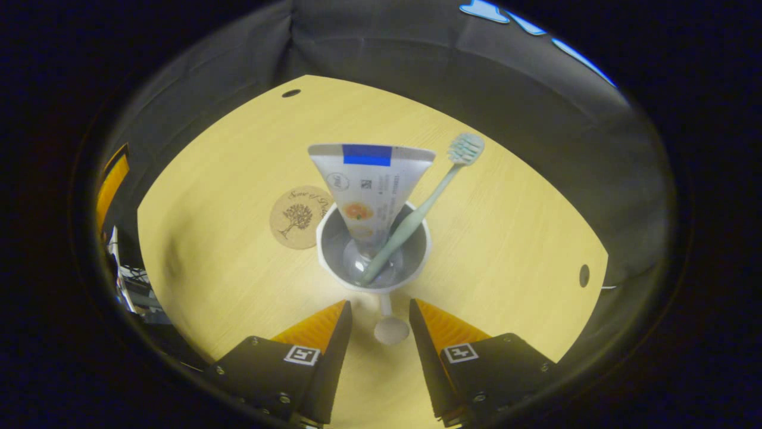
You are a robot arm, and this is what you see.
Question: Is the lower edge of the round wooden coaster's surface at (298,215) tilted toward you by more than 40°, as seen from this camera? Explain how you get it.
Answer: Normal (right, down, forward): [0.02, -0.38, -0.92]
Result: No

